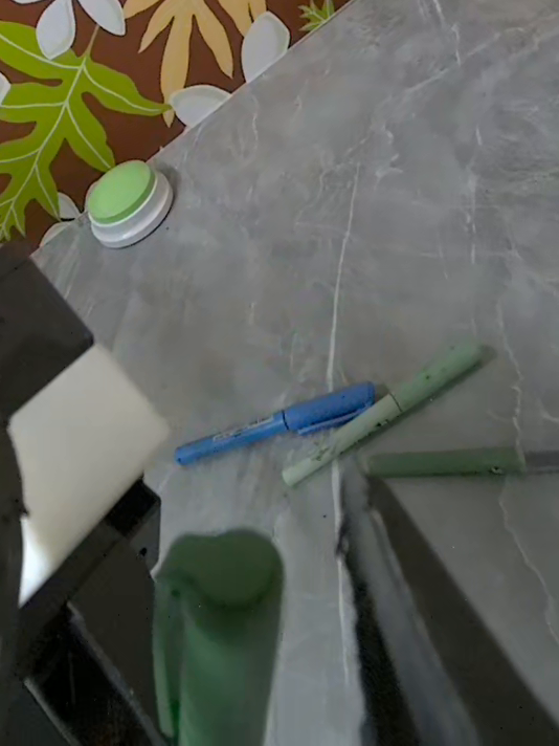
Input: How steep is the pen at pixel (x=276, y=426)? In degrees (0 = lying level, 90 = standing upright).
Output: 2°
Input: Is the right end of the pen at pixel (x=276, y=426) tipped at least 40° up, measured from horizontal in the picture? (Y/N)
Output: N
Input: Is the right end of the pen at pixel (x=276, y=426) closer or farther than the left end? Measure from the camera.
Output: Closer
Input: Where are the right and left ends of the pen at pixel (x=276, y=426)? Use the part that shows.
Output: (x=377, y=395) and (x=175, y=456)
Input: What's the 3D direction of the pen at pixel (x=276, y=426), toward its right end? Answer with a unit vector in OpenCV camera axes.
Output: [0.92, -0.29, -0.27]
